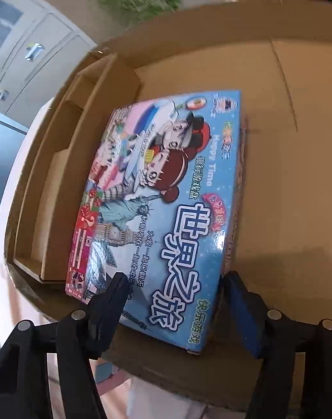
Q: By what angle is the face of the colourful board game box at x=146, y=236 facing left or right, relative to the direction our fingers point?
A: Left by 28 deg.
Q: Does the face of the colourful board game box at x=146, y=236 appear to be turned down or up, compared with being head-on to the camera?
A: Up.
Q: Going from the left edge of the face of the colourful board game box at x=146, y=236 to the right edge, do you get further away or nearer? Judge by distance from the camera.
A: Nearer.
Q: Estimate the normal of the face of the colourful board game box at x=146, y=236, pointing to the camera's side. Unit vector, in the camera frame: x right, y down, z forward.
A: (-0.44, -0.26, -0.86)
